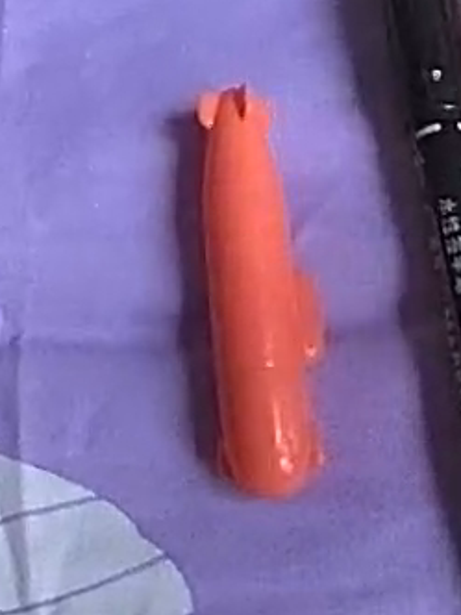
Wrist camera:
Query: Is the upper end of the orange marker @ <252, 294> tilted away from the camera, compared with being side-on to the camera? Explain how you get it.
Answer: Ends: upper <226, 86>; lower <282, 499>
Axis, lower to upper (right, down, forward): (-0.10, -0.96, 0.25)
Result: yes
